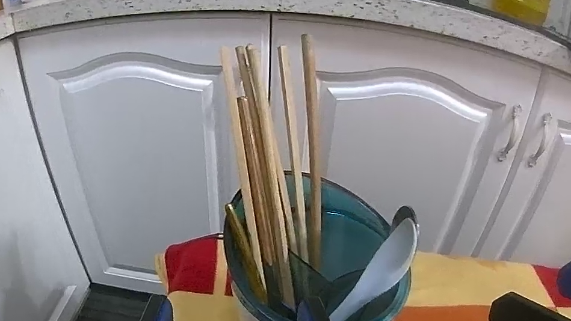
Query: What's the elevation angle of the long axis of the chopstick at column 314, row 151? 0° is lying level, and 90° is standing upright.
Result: 63°
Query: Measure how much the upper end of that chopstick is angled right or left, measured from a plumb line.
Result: left by 9°
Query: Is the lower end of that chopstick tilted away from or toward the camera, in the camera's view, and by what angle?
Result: away from the camera by 3°
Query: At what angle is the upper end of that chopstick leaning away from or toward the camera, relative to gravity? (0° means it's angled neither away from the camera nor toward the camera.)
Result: away from the camera by 26°
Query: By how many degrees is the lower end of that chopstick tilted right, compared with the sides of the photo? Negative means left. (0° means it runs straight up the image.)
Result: 2
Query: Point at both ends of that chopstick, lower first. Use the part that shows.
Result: column 315, row 270 and column 307, row 33
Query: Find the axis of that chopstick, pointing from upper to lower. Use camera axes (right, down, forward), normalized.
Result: (0.03, 1.00, 0.07)
